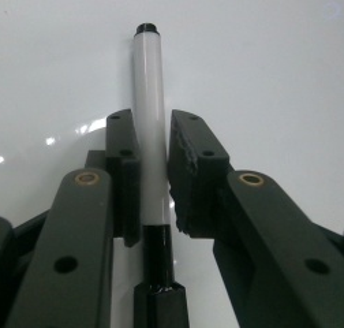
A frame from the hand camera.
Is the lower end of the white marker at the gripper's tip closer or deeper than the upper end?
closer
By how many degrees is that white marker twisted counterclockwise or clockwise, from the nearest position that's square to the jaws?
counterclockwise by 4 degrees
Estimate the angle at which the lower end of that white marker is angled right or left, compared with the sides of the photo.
right by 4 degrees
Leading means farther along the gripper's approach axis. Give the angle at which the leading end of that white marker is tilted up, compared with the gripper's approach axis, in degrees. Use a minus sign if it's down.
67
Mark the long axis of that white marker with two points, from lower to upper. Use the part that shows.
(x=158, y=224) and (x=144, y=23)
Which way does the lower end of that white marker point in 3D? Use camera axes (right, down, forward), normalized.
x=0.07, y=0.99, z=-0.09
